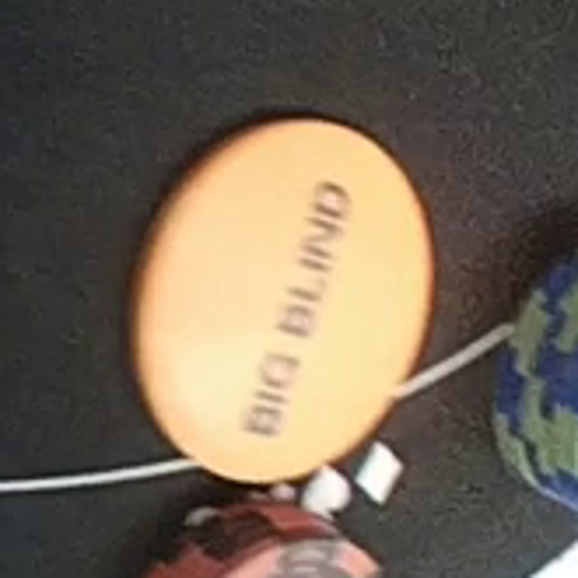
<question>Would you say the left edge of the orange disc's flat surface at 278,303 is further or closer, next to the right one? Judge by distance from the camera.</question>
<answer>closer</answer>
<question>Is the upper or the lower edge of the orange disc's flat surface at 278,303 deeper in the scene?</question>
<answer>lower</answer>
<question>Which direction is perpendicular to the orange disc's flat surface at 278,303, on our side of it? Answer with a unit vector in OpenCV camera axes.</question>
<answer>(0.58, 0.23, -0.78)</answer>
